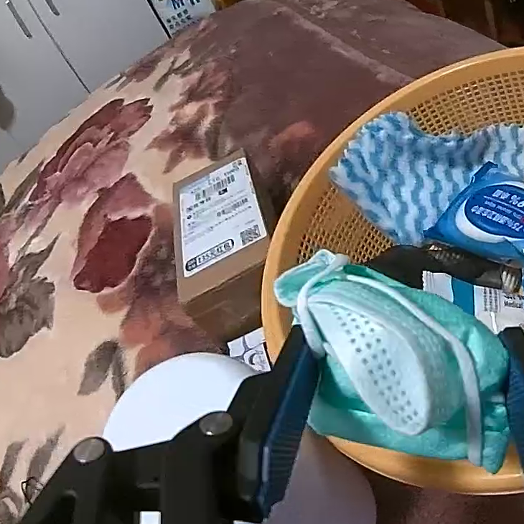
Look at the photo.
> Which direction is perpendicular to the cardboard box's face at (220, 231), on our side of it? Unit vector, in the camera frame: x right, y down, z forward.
[-0.44, -0.62, -0.65]
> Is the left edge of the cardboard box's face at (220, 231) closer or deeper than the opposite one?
deeper
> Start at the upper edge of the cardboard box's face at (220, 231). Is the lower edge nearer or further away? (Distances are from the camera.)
nearer
